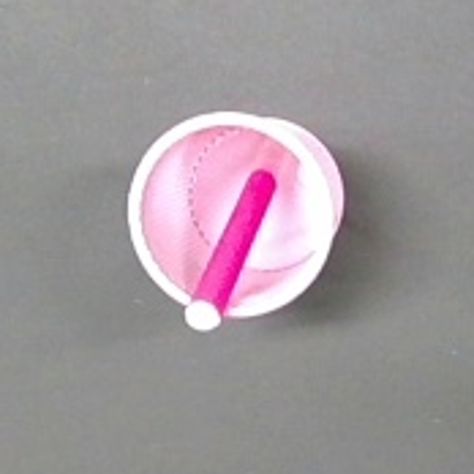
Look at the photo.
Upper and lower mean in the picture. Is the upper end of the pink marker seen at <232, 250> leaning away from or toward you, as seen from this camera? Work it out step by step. Ends: upper <268, 171>; lower <196, 329>
Axis, lower to upper (right, down, forward): [0.30, -0.66, 0.69]
Result: Away from me
